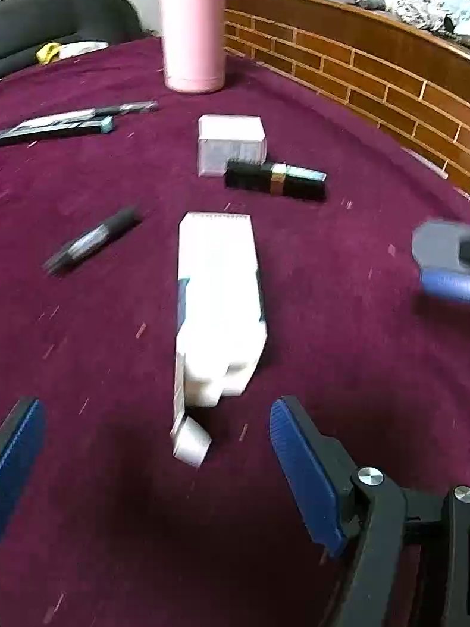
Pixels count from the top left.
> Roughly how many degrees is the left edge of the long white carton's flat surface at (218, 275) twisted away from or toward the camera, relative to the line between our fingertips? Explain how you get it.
Normal (right, down, forward): (0.09, -0.56, -0.82)
Line between the fingertips: (0.97, 0.00, 0.23)
Result: away from the camera by 6 deg
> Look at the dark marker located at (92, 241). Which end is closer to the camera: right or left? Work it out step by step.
Ends: left (47, 271); right (137, 212)
Axis, right to left (right, down, forward): (-0.64, 0.59, -0.49)
Result: the left end
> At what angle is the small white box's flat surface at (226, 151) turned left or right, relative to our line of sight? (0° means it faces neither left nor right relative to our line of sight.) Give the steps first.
Normal (right, down, forward): (0.02, 0.82, -0.58)
Result: right by 3 deg
